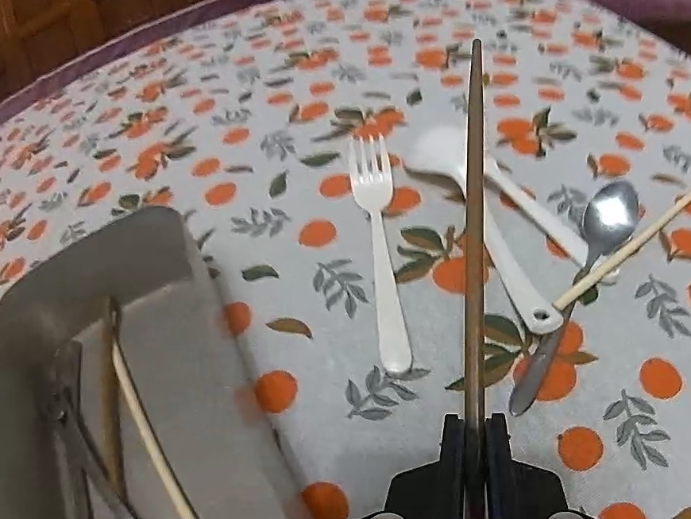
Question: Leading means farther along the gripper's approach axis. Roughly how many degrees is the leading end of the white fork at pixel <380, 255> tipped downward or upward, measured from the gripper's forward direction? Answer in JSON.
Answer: {"direction": "up", "degrees": 40}

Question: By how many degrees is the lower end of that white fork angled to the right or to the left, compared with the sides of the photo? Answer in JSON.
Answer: {"direction": "right", "degrees": 8}

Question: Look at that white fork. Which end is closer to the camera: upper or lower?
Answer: The lower end.

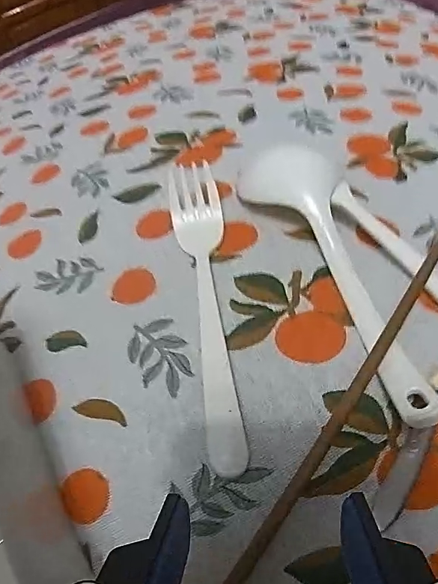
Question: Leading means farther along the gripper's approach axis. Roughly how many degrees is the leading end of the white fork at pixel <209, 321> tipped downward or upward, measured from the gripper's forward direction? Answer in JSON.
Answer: {"direction": "up", "degrees": 48}

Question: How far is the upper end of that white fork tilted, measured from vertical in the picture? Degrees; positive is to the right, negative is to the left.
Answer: -8

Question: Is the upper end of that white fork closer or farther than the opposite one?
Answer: Farther.

